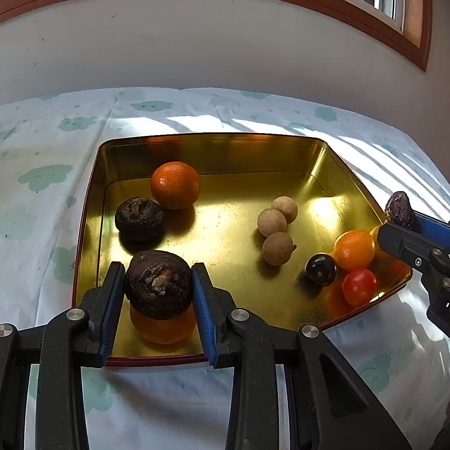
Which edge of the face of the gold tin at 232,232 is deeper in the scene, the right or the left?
right
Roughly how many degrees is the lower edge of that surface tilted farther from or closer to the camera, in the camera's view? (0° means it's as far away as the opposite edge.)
closer by 37 degrees
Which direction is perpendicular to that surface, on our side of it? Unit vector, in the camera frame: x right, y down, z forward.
x=0.18, y=-0.62, z=-0.76
